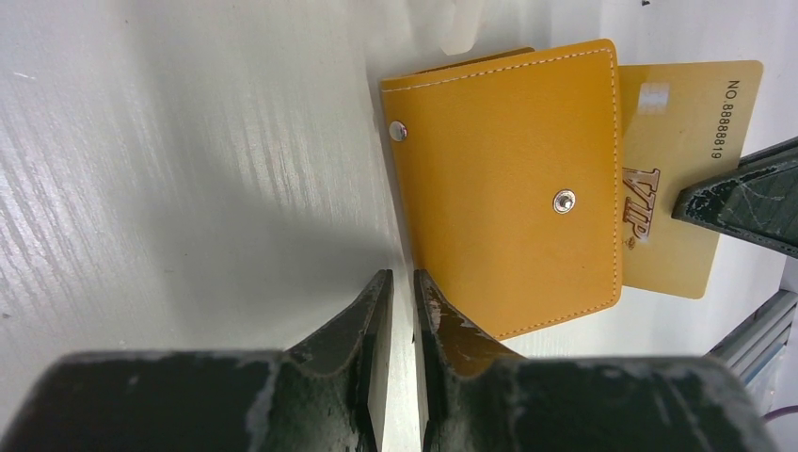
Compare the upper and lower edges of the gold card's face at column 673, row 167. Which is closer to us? upper
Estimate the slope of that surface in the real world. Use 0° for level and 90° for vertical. 60 degrees
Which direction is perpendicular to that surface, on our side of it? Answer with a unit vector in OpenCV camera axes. (-0.46, 0.35, -0.82)
